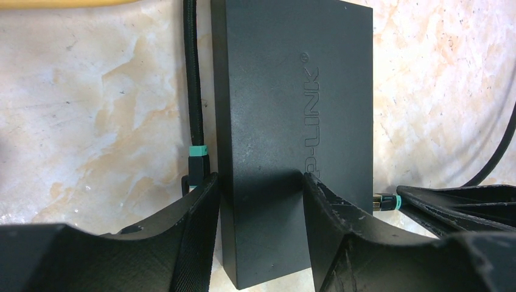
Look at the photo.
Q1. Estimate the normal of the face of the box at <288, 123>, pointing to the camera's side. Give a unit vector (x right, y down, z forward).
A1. [0.42, 0.07, -0.90]

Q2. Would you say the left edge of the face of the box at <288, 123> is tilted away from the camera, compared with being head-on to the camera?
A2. no

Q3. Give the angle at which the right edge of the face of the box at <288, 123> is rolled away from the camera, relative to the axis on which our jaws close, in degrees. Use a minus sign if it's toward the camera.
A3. 26

